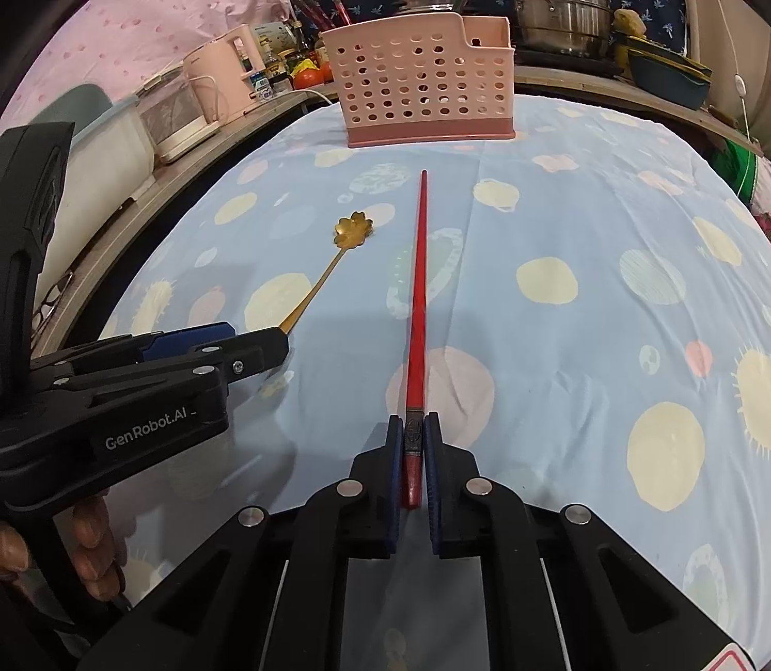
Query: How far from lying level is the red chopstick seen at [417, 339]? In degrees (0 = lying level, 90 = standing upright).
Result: 2°.
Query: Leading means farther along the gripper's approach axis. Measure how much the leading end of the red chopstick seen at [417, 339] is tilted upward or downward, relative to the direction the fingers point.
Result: Up by 41°.
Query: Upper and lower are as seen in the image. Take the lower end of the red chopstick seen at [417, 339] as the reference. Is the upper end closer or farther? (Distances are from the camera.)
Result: Farther.
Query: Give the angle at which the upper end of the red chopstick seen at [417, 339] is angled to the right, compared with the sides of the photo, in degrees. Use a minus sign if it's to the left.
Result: 2
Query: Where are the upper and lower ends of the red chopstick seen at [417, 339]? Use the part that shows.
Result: [424, 170] and [410, 508]
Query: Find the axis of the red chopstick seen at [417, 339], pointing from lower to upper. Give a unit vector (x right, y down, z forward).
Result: [0.09, -0.81, 0.58]
